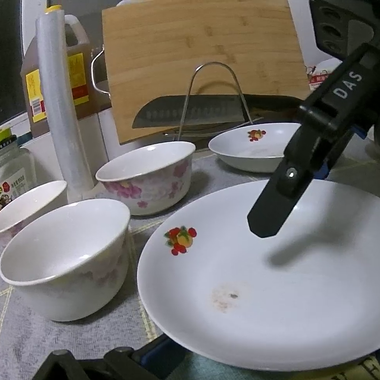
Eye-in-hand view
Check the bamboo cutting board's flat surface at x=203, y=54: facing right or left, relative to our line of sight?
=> Right
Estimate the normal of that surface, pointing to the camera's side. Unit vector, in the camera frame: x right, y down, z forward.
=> x=0.22, y=0.01, z=-0.98
